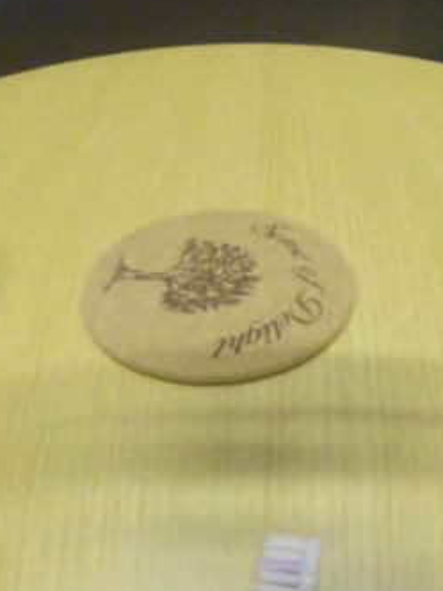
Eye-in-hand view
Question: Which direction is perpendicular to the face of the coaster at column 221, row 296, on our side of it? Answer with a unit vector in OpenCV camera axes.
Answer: x=0.00, y=-0.67, z=-0.74

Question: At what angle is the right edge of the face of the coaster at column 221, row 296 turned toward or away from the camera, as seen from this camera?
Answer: 0°

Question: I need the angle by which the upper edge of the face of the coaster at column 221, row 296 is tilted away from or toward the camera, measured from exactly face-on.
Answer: 42° away from the camera

